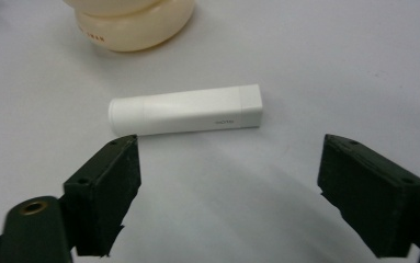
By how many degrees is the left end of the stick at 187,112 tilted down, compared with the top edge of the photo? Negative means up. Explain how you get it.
Ends: left 108,120; right 262,104
Result: 6
